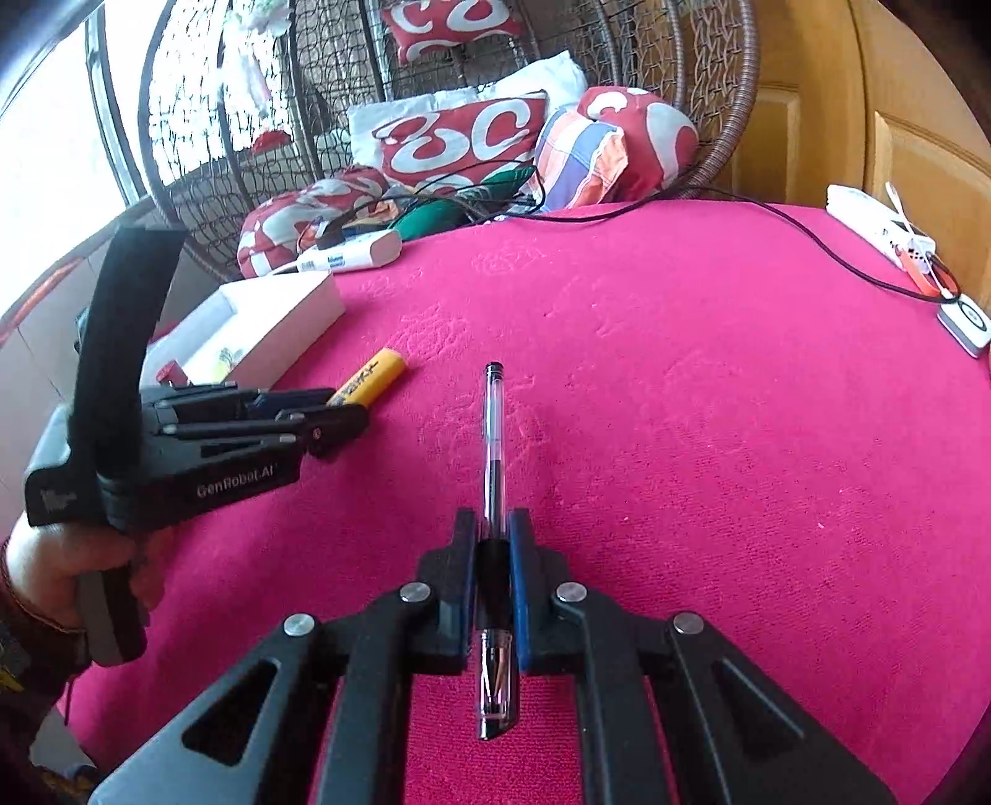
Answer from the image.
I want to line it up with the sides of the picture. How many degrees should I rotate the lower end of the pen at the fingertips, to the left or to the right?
turn it 1 degree to the left
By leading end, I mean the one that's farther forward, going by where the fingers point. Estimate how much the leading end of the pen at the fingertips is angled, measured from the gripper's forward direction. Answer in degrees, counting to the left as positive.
0
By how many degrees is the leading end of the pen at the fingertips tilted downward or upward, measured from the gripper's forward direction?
34 degrees upward
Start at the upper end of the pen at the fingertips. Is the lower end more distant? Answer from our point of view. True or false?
false
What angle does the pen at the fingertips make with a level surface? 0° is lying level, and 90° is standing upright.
0 degrees
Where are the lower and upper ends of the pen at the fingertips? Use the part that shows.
x=496, y=740 and x=492, y=362
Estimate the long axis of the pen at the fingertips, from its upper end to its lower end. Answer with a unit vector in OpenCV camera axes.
x=0.01, y=0.72, z=-0.69
